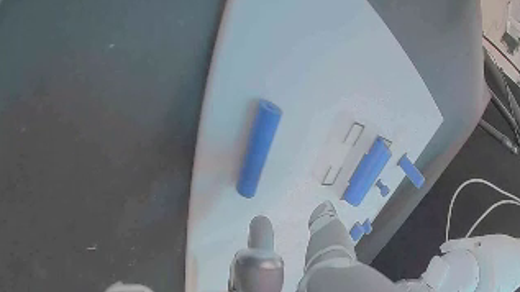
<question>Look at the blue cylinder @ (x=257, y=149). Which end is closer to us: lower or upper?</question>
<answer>The upper end</answer>
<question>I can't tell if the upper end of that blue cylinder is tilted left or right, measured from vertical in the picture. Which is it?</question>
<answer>Right</answer>
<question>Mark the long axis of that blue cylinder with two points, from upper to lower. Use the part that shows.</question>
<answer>(x=273, y=103) and (x=243, y=196)</answer>
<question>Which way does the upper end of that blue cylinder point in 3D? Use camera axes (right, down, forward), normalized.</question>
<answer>(0.33, -0.85, -0.42)</answer>
